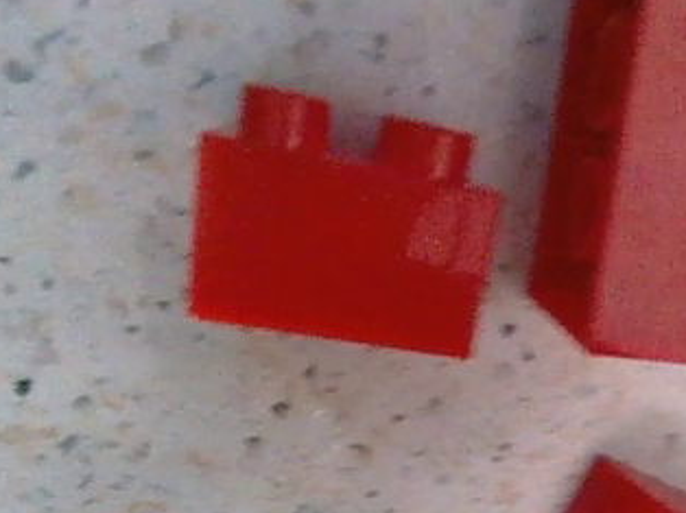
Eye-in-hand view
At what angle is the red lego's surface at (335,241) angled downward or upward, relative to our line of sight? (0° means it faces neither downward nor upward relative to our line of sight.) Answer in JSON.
{"direction": "down", "degrees": 8}
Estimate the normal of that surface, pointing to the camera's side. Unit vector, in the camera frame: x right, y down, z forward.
x=0.00, y=0.15, z=-0.99
